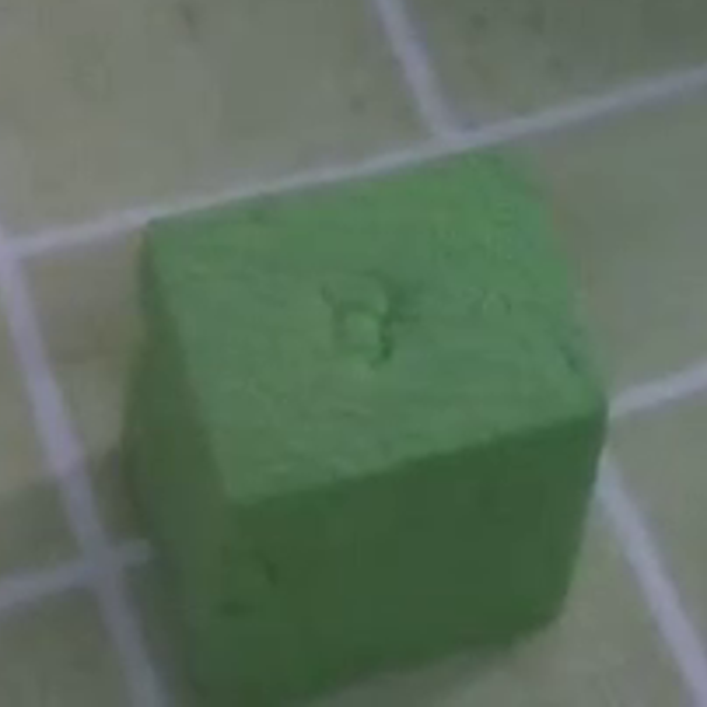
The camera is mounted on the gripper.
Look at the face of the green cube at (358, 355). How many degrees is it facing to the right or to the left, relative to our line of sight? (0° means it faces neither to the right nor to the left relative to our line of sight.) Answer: 5° right
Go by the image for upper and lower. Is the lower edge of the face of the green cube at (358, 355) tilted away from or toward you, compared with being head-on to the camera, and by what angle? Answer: 36° toward
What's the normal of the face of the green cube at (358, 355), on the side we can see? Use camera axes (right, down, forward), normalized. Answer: (0.07, -0.59, -0.80)
